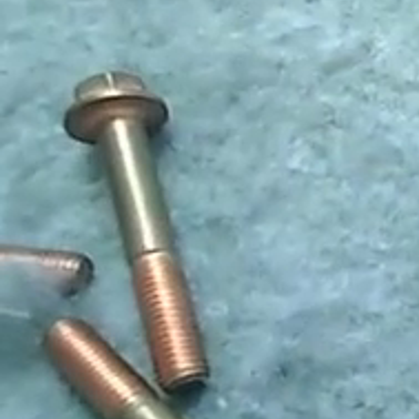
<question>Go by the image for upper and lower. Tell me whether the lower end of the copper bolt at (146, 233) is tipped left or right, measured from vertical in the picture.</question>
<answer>Right.</answer>
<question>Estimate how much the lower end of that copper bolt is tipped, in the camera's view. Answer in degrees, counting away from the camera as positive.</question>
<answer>-27</answer>
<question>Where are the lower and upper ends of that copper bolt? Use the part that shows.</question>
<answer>(188, 389) and (103, 73)</answer>
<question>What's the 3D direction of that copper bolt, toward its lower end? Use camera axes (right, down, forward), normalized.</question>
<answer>[0.23, 0.86, -0.46]</answer>
